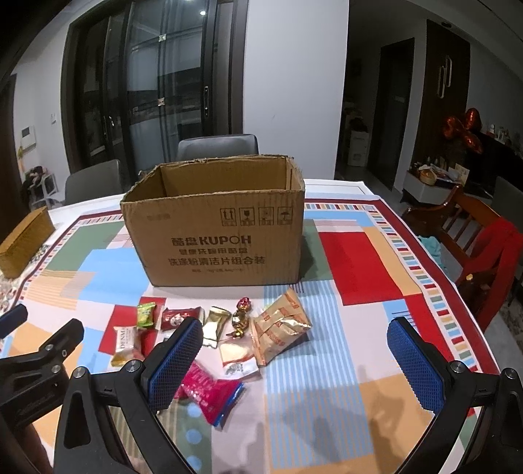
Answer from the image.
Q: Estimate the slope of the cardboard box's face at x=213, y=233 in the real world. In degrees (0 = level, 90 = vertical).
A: 88°
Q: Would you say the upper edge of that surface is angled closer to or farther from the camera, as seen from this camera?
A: closer
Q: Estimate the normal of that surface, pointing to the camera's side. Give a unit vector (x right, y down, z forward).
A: (0.00, 0.60, -0.80)
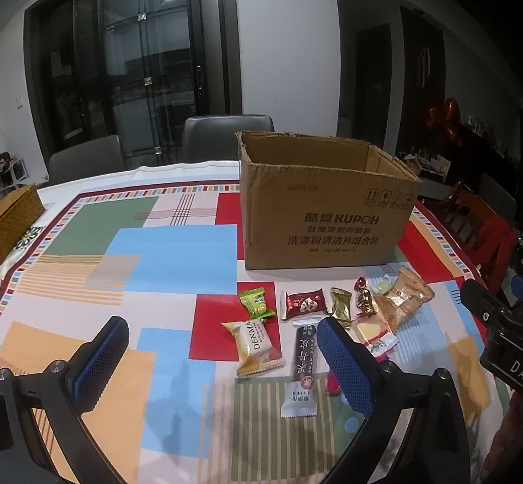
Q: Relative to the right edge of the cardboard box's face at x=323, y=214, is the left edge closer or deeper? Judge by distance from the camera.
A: closer
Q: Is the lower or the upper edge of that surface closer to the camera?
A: upper
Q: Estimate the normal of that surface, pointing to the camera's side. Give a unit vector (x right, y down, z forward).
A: (0.09, 0.66, -0.74)
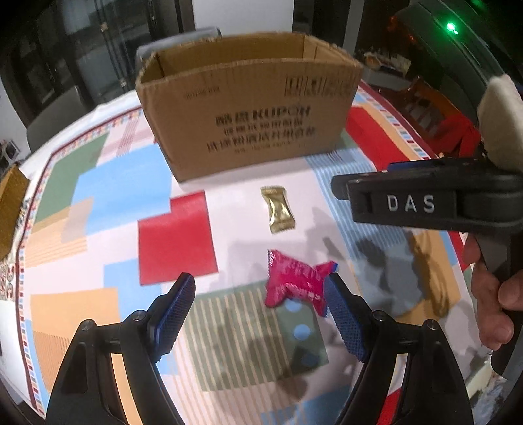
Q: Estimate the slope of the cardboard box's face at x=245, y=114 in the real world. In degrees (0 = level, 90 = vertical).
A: 88°
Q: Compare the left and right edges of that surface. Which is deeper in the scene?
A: right
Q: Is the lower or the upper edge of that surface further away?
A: lower
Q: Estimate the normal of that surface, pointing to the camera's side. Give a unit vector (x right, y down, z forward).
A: (0.26, 0.87, -0.43)
